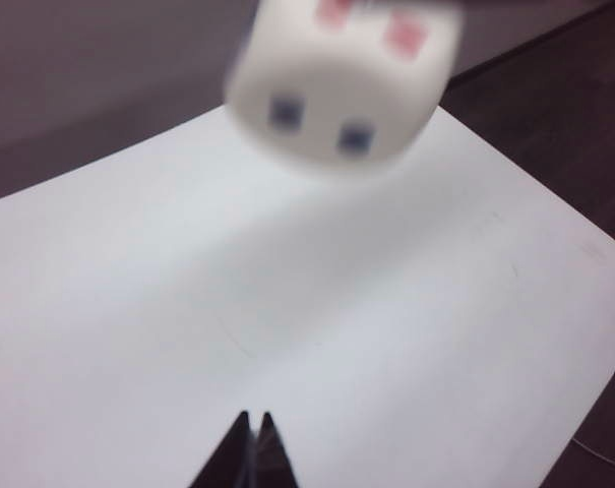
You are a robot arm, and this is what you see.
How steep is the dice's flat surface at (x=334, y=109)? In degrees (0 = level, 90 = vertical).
80°
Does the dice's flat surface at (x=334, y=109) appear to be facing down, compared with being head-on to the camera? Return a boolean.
true
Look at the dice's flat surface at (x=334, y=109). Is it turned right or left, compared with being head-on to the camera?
left
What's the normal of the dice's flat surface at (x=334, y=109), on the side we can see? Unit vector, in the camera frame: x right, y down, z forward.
(-0.21, 0.87, -0.46)
